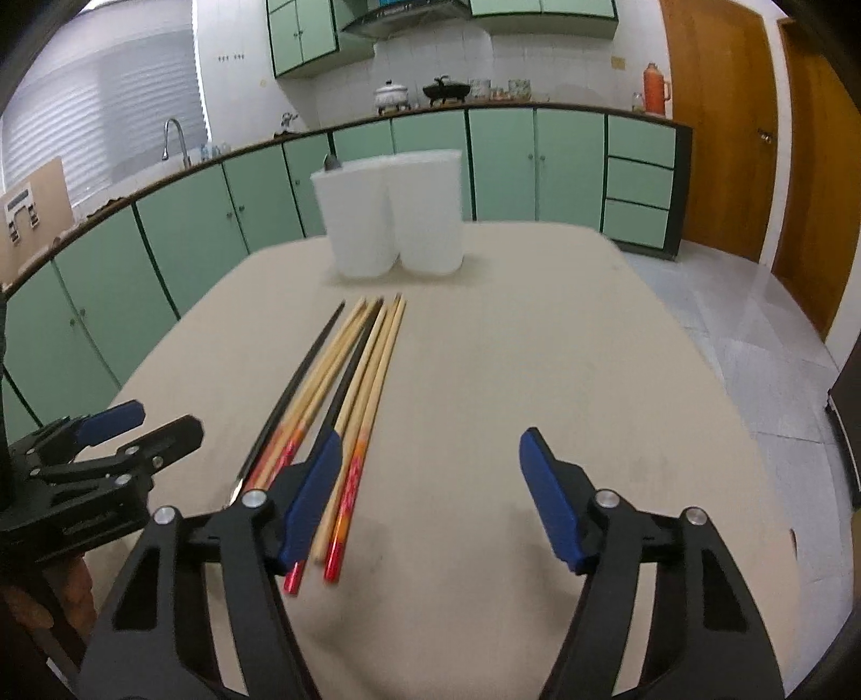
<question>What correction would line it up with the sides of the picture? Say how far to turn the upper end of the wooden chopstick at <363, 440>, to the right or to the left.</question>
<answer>Turn it 14 degrees left</answer>
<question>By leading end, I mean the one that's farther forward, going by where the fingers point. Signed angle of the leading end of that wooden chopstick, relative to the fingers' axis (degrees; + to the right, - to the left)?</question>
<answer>5</answer>
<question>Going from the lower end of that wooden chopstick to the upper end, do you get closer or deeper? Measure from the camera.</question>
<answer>Deeper</answer>
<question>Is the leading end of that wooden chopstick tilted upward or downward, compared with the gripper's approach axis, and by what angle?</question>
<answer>24 degrees up</answer>
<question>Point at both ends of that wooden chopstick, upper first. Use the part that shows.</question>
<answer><403, 296> and <330, 583></answer>
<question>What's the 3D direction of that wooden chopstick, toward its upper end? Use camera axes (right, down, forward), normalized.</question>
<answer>(0.08, -0.62, 0.78)</answer>
